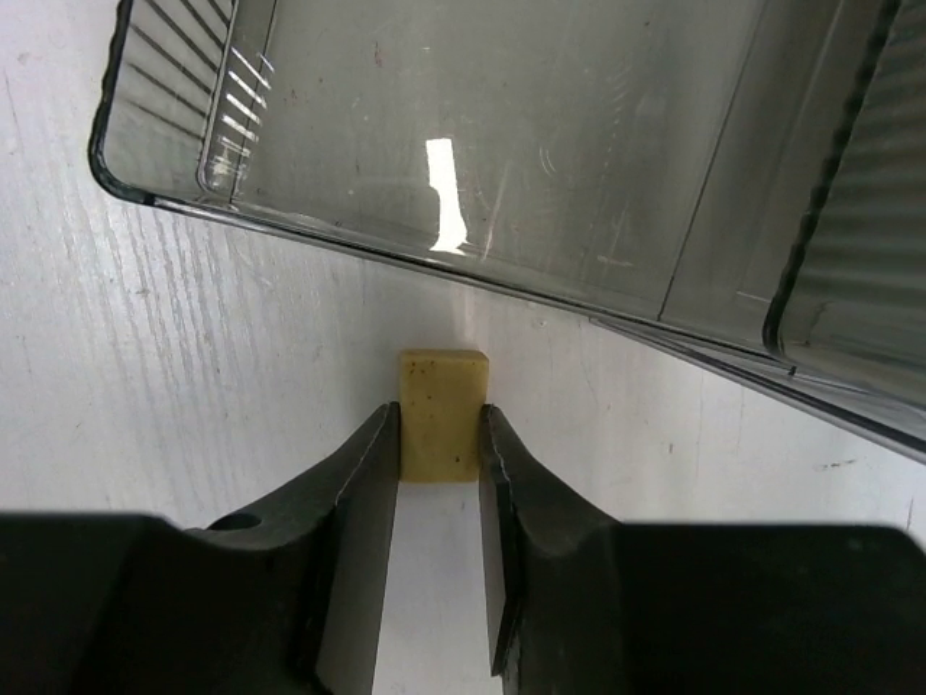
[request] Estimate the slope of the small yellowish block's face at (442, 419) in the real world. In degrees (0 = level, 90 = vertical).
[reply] 5°
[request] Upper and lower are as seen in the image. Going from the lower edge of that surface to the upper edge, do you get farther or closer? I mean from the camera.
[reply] closer
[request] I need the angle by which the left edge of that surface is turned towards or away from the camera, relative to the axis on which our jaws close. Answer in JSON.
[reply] {"direction": "towards", "degrees": 6}
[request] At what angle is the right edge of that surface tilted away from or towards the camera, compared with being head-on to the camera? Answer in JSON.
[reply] {"direction": "away", "degrees": 4}
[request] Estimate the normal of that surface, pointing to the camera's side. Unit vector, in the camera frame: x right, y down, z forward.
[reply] [0.11, 0.16, -0.98]
